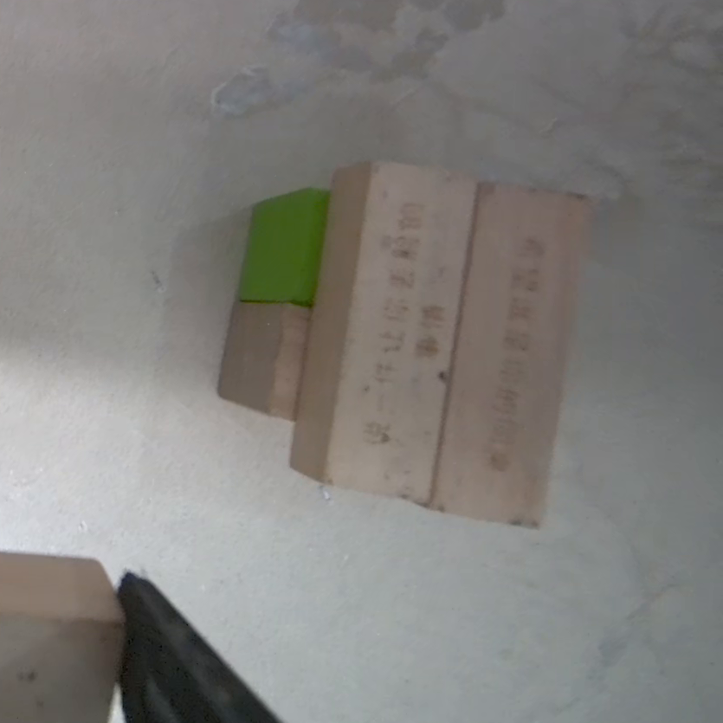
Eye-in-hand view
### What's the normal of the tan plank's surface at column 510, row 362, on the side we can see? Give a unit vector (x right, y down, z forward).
(0.56, 0.08, -0.83)

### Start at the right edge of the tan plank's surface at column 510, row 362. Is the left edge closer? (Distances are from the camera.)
yes

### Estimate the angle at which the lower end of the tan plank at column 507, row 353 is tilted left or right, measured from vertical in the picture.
left by 7°

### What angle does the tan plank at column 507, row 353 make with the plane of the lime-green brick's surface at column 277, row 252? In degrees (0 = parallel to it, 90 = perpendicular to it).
5°

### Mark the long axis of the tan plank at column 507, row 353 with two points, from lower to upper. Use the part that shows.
column 487, row 522 and column 528, row 182

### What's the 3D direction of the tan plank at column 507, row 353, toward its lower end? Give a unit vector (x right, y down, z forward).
(-0.13, 0.99, 0.01)

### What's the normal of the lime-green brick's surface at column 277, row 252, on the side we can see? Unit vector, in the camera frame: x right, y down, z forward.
(-0.79, -0.18, -0.58)

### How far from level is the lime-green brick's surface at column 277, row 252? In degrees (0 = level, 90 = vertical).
88°

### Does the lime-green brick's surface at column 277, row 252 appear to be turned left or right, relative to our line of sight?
left

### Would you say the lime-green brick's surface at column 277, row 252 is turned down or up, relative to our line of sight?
up

